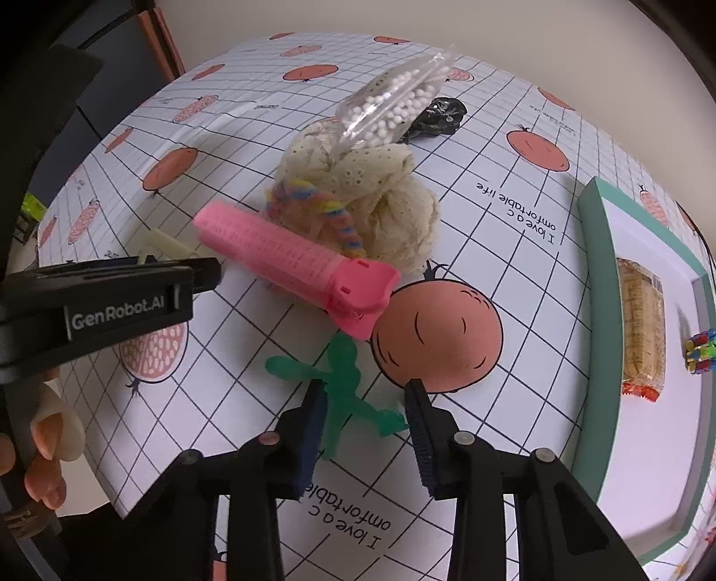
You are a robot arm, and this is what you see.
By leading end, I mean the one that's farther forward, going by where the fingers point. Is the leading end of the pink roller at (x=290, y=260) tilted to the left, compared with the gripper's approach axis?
yes
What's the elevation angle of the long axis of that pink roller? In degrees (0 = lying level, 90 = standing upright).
2 degrees
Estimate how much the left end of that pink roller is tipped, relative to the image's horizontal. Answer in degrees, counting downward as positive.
-28
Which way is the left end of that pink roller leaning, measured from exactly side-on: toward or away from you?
away
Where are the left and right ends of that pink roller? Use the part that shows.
(x=198, y=211) and (x=384, y=310)
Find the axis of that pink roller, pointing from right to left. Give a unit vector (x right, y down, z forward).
(-0.86, -0.47, 0.21)
